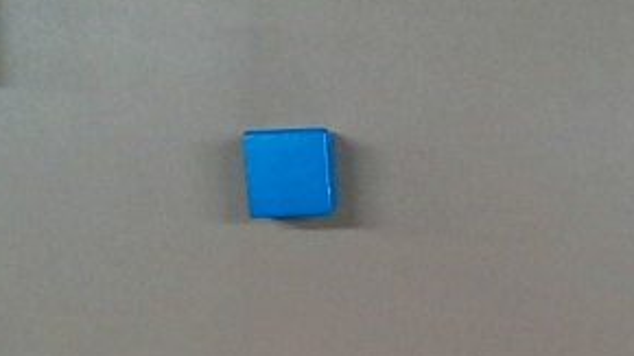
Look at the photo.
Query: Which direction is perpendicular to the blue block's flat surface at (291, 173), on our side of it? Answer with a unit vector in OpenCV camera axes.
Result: (-0.11, 0.04, -0.99)
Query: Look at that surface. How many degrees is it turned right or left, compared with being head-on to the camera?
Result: 8 degrees left.
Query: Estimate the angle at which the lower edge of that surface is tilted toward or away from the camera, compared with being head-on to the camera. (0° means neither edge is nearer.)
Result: 2 degrees away.
